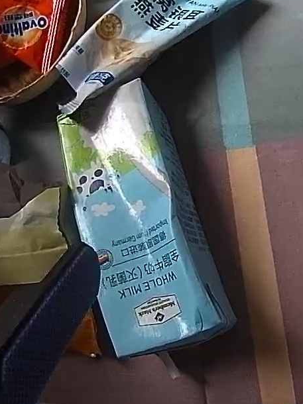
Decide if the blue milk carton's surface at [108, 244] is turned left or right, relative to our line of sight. Left.
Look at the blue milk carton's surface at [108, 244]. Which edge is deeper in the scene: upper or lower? The upper edge.
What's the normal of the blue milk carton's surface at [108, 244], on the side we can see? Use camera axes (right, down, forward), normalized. (-0.40, -0.23, -0.89)
